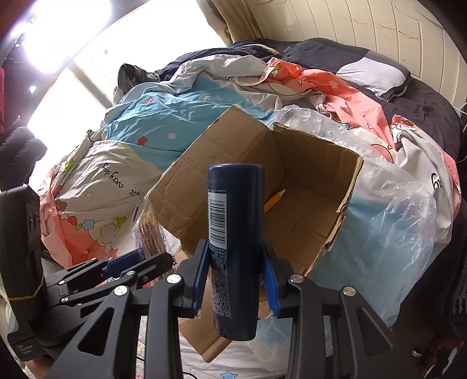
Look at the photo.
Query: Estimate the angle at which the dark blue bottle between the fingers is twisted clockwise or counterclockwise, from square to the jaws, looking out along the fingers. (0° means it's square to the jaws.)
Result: 1 degree counterclockwise.
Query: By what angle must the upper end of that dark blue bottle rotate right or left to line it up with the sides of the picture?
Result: Turn it 1 degree right.
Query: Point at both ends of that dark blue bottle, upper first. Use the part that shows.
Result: 233,163 and 236,340
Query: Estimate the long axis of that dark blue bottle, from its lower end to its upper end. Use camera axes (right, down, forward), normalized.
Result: (-0.01, -1.00, 0.04)
